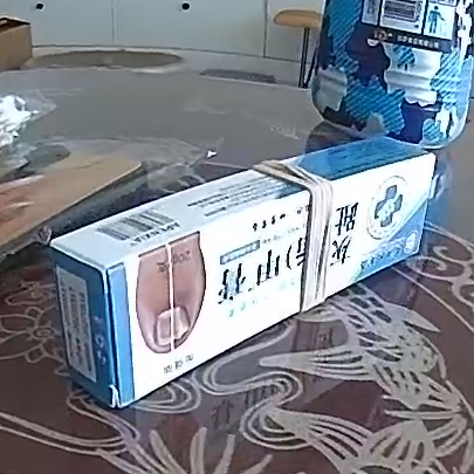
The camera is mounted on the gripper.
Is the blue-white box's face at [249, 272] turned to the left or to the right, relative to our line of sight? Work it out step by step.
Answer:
Normal (right, down, forward): [0.73, 0.30, -0.62]
Result: to the right
